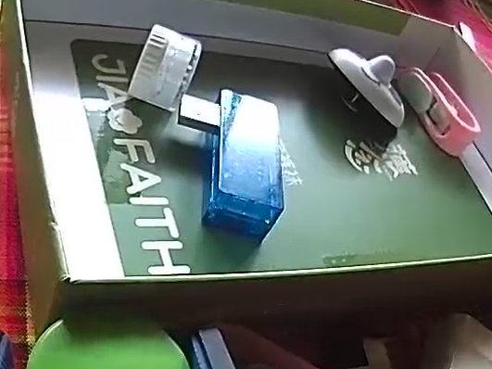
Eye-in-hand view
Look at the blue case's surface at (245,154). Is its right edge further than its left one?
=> Yes
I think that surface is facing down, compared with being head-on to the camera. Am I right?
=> No
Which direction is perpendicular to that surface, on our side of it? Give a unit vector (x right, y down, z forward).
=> [0.36, -0.63, -0.69]
